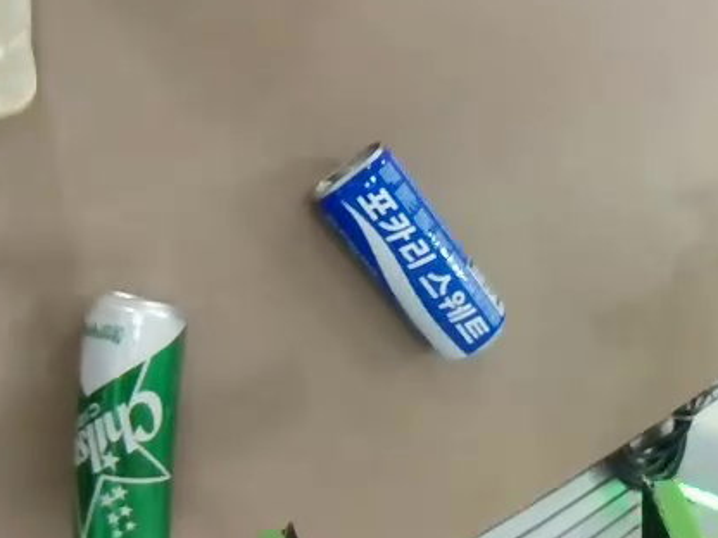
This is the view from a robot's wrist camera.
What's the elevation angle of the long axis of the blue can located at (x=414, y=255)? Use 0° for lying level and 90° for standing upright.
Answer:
0 deg
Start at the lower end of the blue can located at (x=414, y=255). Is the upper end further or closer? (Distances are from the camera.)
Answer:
closer
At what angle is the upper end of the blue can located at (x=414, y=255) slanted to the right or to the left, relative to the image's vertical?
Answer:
37 deg to the left
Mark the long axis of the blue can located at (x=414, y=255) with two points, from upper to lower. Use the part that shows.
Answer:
(x=344, y=164) and (x=483, y=347)
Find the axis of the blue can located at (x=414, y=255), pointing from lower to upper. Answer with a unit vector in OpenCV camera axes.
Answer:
(-0.60, -0.75, -0.26)
